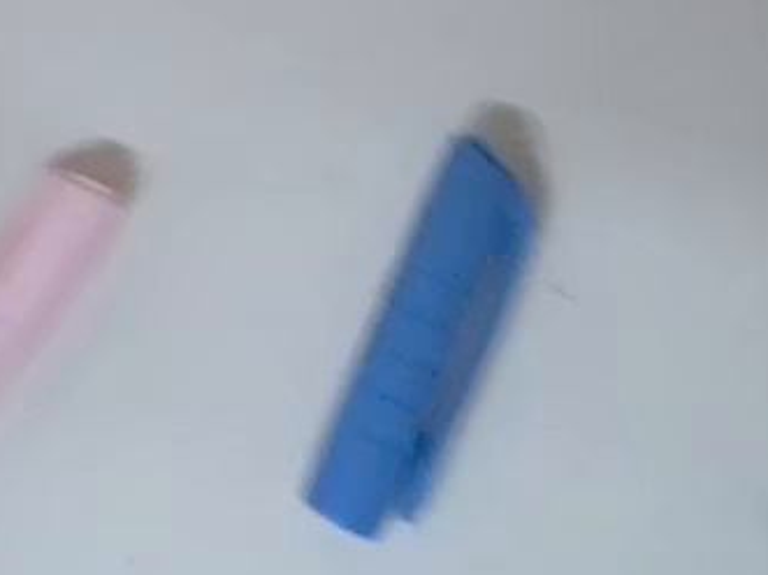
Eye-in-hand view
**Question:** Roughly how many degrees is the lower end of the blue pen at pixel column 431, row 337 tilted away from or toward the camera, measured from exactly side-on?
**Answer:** 2° away from the camera

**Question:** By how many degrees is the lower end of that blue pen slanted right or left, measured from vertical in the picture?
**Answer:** 23° left

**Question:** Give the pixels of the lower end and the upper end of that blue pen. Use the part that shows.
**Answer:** column 347, row 531 and column 511, row 150

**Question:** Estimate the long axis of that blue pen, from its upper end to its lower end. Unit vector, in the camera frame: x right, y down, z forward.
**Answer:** x=-0.44, y=0.90, z=0.02

